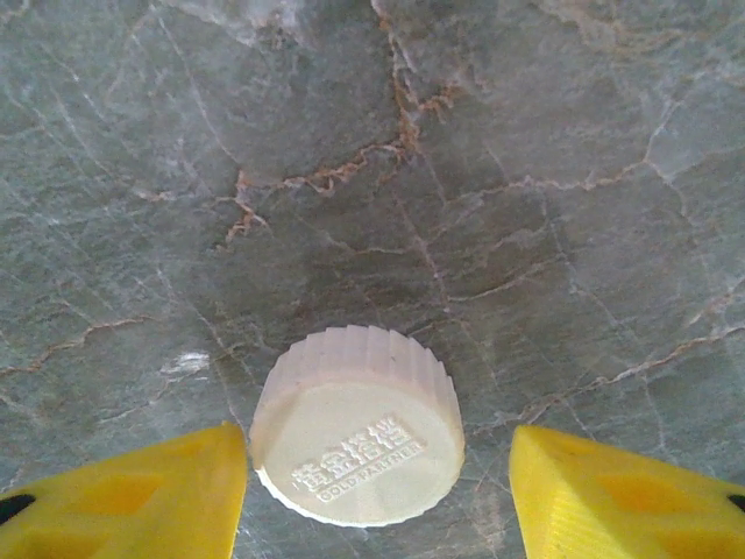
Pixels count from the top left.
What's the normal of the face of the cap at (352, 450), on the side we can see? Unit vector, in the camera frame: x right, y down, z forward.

x=-0.05, y=0.45, z=-0.89

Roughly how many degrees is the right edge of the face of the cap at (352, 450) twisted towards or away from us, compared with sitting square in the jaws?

2° towards us.

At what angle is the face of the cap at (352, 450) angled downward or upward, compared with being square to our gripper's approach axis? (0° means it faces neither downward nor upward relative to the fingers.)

0°.

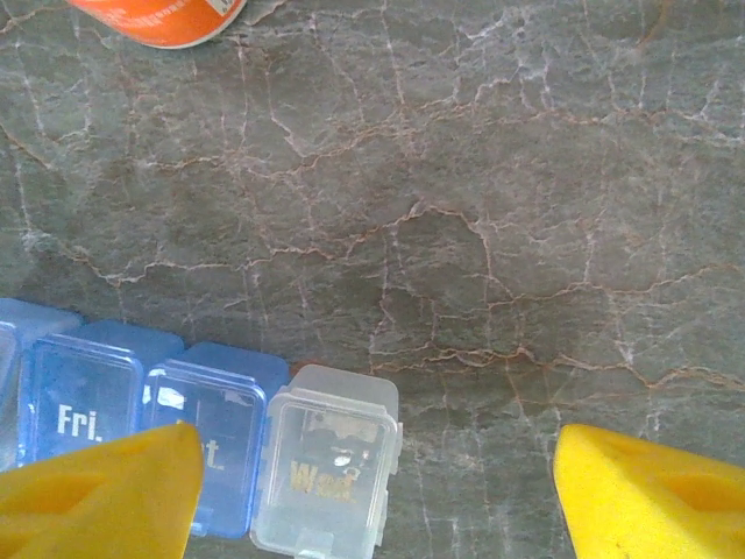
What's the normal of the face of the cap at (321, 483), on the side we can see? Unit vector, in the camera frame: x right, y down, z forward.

x=-0.06, y=0.14, z=-0.99

